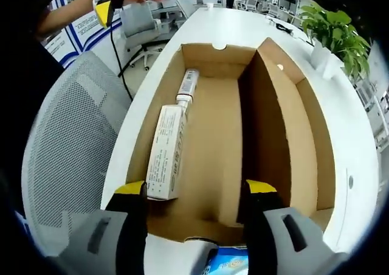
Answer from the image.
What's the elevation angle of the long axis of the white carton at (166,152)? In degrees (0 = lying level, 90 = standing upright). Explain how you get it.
Ends: upper (174,104); lower (160,200)
Axis, lower to upper (right, down, forward): (0.08, -0.94, 0.34)
Up: (-0.08, -0.42, -0.91)
Result: 4 degrees

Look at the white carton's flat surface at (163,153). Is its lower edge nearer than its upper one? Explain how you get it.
Normal (right, down, forward): (0.00, -0.37, -0.93)
Result: yes

